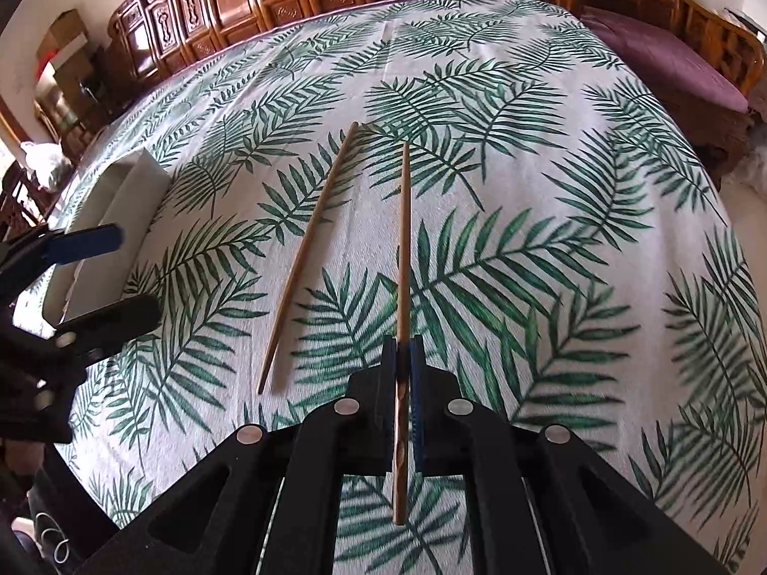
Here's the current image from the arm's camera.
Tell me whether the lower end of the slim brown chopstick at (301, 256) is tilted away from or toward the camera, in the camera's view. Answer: toward the camera
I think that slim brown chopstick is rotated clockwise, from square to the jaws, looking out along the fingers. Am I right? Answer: yes
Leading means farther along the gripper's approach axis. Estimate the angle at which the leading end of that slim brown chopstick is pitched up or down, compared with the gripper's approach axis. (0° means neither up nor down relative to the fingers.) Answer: 49 degrees up
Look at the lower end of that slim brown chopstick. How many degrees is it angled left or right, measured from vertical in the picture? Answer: 20 degrees left
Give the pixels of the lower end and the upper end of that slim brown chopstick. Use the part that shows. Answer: (259, 394) and (356, 122)
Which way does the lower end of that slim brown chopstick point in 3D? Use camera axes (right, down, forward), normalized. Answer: [-0.20, 0.91, -0.37]
